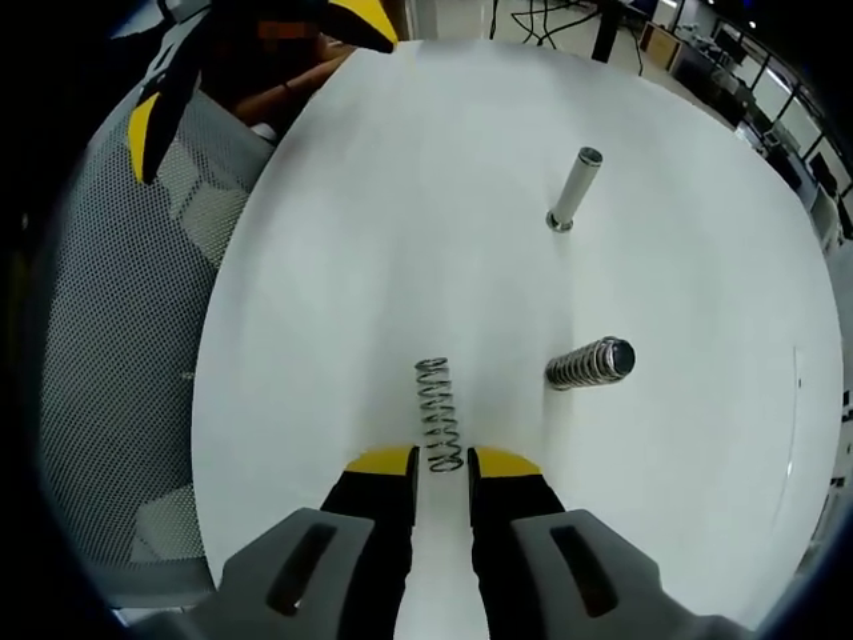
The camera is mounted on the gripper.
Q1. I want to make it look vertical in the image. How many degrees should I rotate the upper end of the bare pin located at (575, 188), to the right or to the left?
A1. Turn it 26° left

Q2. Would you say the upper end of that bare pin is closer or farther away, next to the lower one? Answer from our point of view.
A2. Closer

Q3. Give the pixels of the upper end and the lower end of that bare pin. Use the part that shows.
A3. (594, 148) and (554, 229)

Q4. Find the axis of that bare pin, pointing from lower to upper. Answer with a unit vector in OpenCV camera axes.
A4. x=-0.11, y=-0.26, z=-0.96

